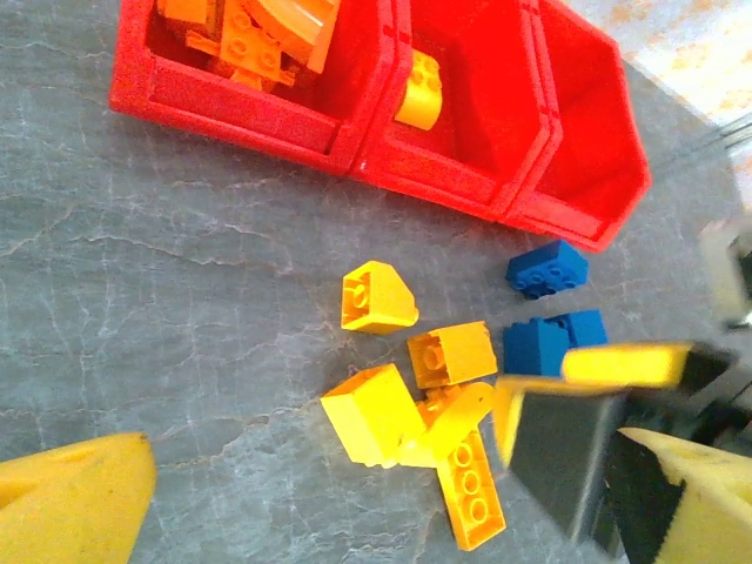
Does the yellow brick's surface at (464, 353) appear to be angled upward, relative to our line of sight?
Yes
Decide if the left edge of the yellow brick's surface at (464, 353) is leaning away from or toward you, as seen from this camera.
Toward
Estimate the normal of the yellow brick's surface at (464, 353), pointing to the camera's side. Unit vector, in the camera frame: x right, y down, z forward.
(0.54, -0.27, -0.80)
